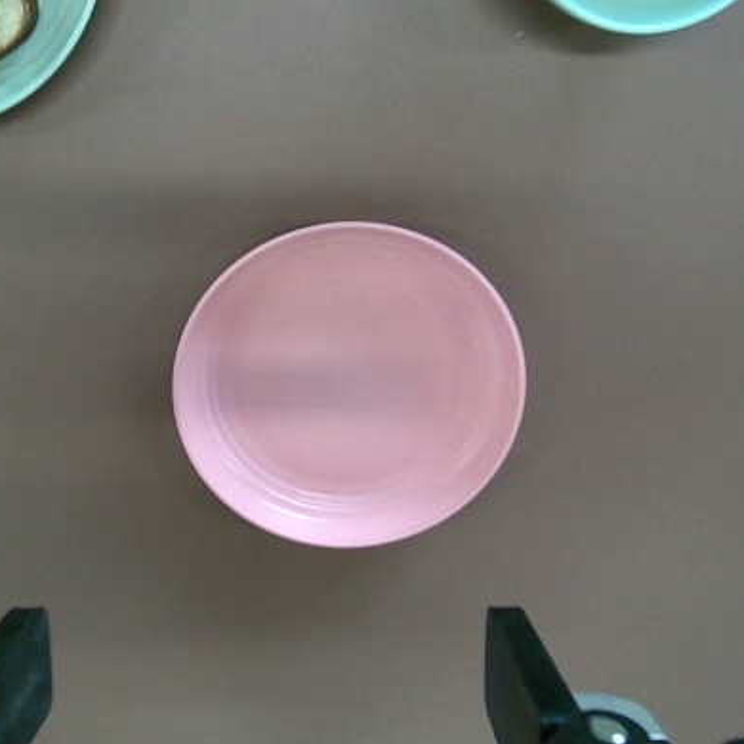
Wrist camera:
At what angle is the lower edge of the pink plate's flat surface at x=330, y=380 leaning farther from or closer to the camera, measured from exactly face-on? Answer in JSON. {"direction": "farther", "degrees": 21}
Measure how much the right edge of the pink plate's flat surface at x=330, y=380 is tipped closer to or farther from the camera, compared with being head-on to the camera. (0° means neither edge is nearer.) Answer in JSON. {"direction": "farther", "degrees": 2}
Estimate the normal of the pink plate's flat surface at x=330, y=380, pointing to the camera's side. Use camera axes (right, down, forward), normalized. (0.09, 0.35, -0.93)
